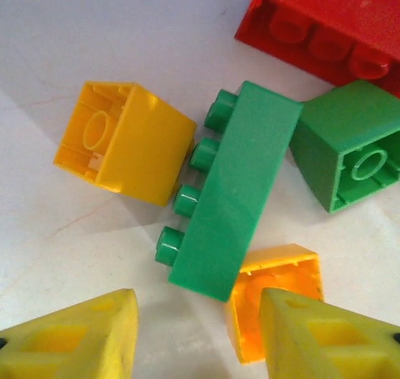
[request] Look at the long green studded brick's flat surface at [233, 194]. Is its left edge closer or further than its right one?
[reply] Closer.
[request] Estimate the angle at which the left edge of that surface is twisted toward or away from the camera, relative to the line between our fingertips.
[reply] 4 degrees toward the camera.
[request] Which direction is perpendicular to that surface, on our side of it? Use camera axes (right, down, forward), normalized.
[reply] [0.08, 0.01, -1.00]
